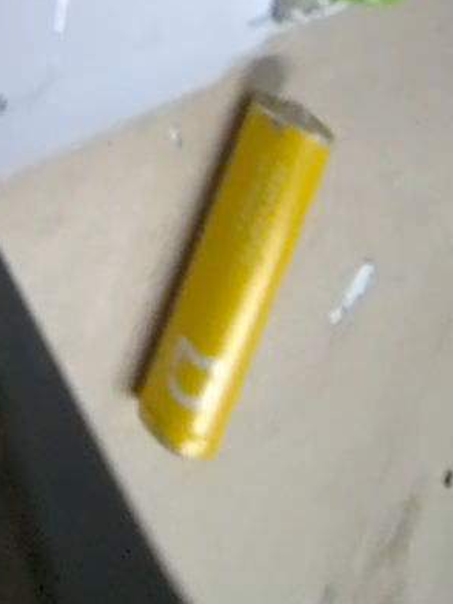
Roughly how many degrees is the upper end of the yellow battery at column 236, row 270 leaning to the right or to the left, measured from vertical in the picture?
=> to the right by 19°
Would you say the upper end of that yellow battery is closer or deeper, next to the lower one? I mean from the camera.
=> closer
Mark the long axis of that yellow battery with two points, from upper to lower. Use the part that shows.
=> column 295, row 103 and column 173, row 450
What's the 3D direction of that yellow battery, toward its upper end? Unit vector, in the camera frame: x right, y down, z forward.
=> x=0.40, y=-0.85, z=-0.34
